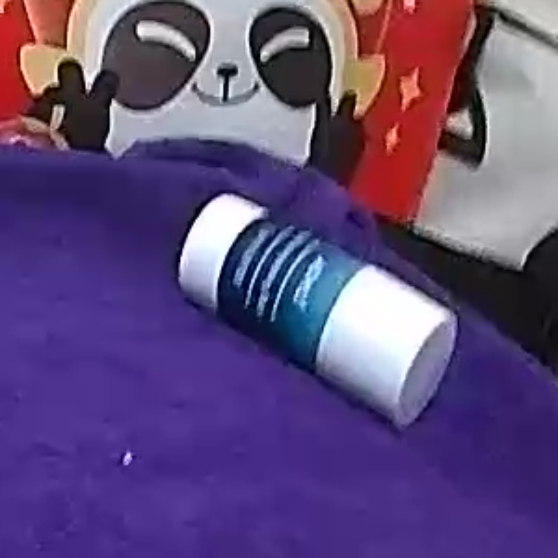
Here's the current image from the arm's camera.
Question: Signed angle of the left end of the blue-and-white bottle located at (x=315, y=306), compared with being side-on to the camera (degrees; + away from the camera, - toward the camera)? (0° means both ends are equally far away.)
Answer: 21

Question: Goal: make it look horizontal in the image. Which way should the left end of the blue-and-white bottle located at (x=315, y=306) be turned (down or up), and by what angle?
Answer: Turn it down by 30°.

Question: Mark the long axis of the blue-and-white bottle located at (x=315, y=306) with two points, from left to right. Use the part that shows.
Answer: (x=185, y=236) and (x=440, y=384)

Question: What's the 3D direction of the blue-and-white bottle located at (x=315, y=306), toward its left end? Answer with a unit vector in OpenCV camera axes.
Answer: x=-0.82, y=-0.41, z=0.39

